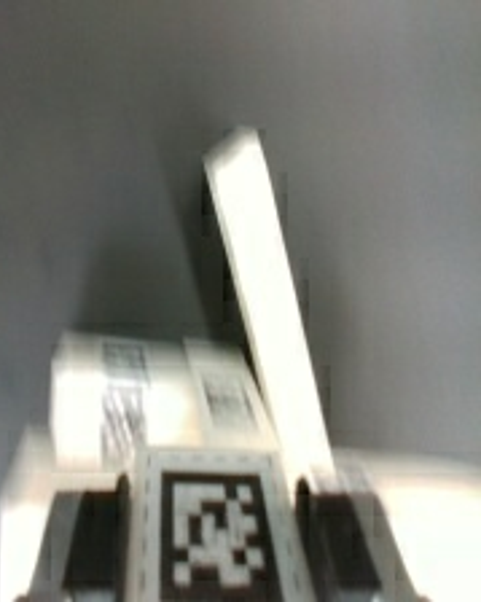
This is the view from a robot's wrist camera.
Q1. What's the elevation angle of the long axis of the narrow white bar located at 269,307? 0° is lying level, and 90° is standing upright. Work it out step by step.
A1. Ends: upper 223,140; lower 316,482
Axis, lower to upper (right, down, forward): x=-0.42, y=-0.85, z=-0.32
Up: x=0.22, y=0.25, z=-0.94
Result: 0 degrees.

